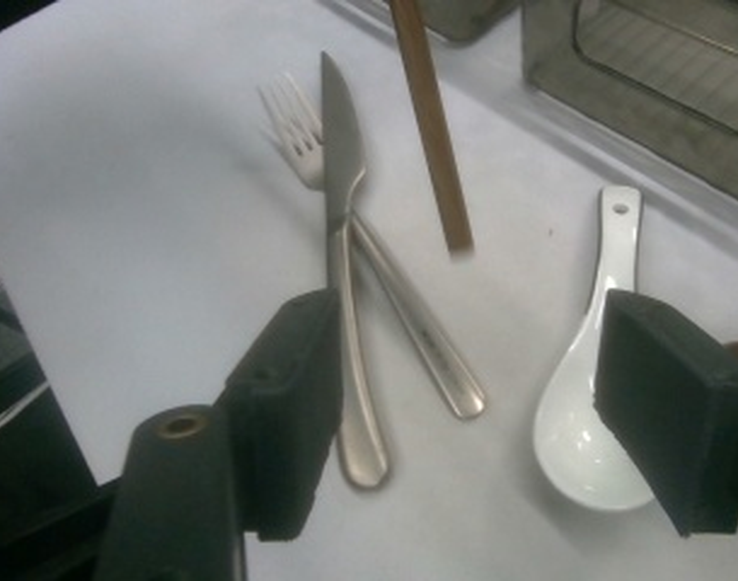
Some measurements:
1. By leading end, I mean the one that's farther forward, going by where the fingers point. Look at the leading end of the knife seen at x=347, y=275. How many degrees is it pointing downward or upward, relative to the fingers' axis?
44° up
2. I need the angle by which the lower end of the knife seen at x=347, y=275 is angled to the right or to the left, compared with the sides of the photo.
3° right
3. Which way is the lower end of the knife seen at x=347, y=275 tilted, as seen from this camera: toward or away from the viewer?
Toward
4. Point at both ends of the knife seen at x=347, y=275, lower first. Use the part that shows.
x=359, y=489 and x=334, y=54
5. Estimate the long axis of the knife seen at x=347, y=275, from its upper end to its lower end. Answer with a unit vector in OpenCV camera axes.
(0.07, 0.88, -0.47)
